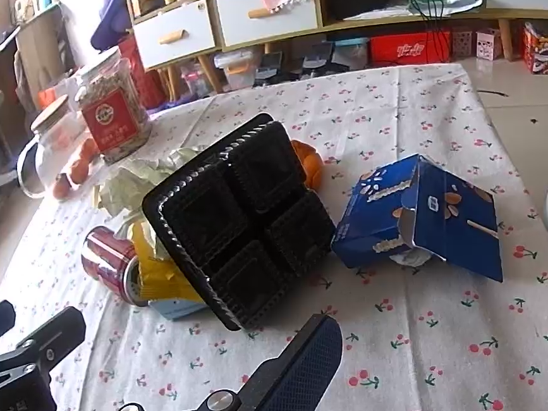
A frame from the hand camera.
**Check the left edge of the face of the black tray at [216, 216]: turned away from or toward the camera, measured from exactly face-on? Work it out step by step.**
Normal (right, down, forward): (0.43, 0.05, -0.90)
Result: Toward.

